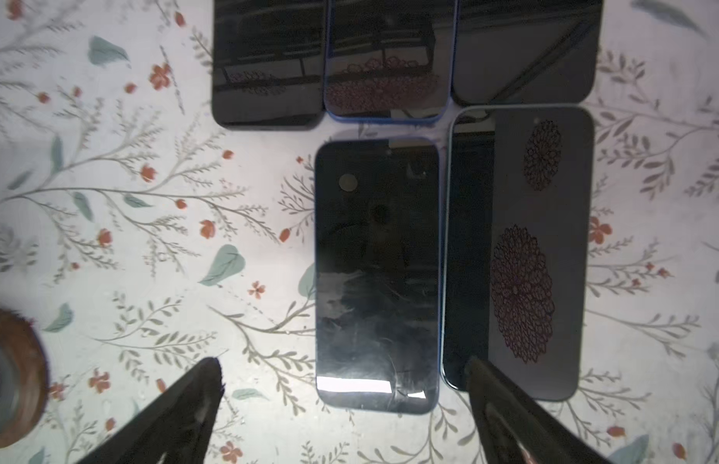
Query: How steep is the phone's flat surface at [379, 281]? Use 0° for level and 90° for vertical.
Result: 2°
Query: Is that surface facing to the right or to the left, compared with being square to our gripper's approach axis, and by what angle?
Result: to the left by 8°
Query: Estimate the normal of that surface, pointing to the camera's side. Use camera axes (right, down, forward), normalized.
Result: x=-0.08, y=0.05, z=-1.00
